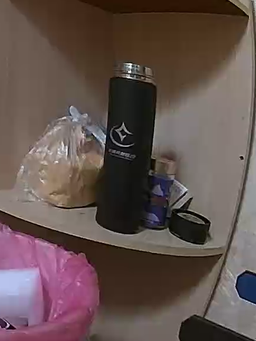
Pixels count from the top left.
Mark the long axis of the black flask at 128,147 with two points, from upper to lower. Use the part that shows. 132,63 and 115,231
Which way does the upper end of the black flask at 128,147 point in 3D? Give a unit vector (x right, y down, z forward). x=0.17, y=-0.97, z=-0.16
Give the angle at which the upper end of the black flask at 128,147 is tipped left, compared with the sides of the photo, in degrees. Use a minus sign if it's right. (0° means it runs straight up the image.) -6
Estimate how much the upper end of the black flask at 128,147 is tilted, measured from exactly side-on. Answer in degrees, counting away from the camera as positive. -6
